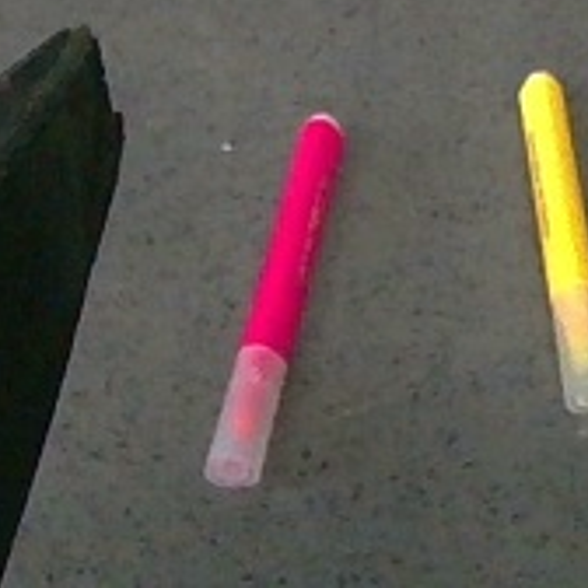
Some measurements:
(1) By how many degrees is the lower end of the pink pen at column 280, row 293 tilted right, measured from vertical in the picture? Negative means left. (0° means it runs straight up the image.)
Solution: -15
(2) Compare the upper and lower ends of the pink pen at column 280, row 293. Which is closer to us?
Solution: the lower end
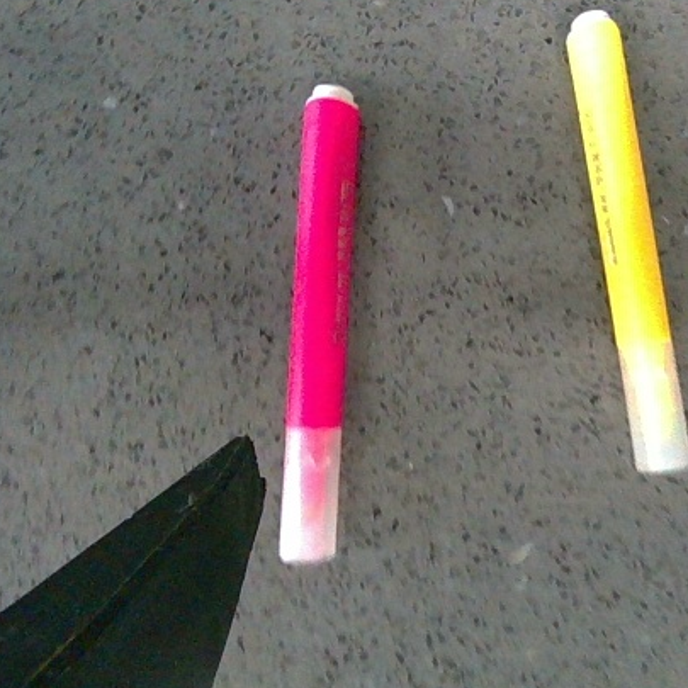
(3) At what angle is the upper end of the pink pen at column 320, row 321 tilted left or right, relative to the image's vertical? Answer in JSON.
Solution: {"direction": "right", "degrees": 3}
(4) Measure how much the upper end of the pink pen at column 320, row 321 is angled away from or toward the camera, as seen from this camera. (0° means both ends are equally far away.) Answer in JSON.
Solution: {"direction": "away", "degrees": 4}
